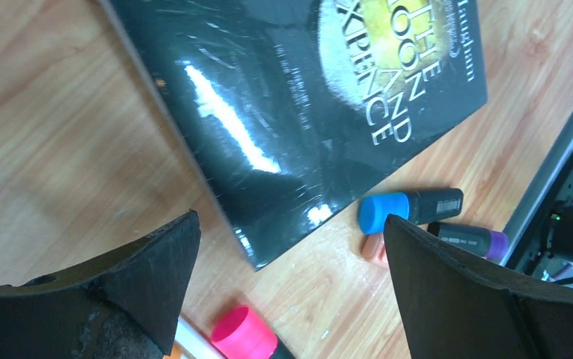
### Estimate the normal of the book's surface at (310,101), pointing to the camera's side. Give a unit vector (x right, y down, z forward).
(0.50, 0.18, -0.85)

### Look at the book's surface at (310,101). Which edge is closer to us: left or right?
left

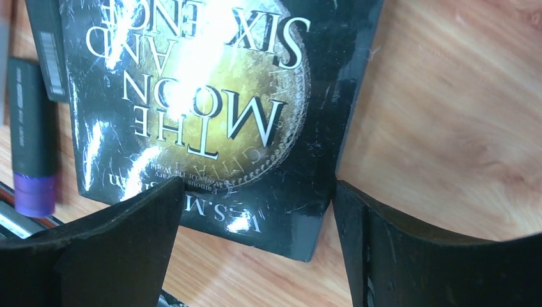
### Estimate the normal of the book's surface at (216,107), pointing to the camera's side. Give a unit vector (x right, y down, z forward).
(-0.18, 0.33, -0.92)

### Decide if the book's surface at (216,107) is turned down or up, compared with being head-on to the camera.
down

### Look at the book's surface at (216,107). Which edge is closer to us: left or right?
right

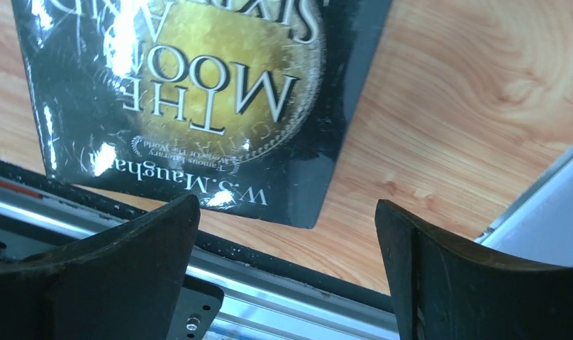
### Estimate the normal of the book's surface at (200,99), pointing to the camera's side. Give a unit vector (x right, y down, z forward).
(-0.04, 0.50, -0.87)

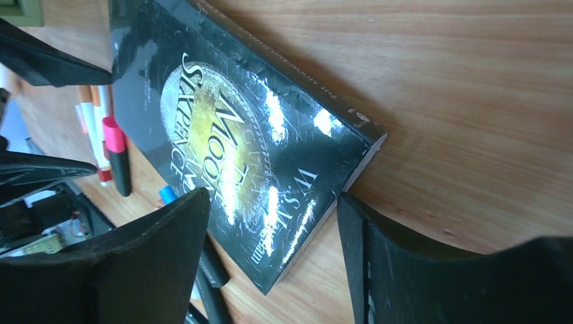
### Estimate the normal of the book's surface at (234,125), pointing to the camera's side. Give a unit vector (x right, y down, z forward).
(-0.63, 0.30, -0.72)

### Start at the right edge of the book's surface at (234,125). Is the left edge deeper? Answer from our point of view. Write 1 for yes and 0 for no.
1

